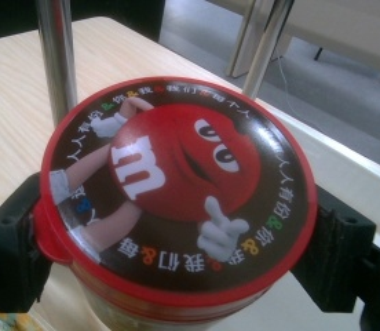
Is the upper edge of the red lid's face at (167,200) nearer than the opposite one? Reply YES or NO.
NO
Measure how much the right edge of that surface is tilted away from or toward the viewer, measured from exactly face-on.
9° away.
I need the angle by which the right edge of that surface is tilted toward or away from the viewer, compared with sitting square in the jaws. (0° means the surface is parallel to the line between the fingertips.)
3° away.
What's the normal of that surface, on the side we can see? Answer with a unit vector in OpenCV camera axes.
[0.20, -0.54, -0.81]
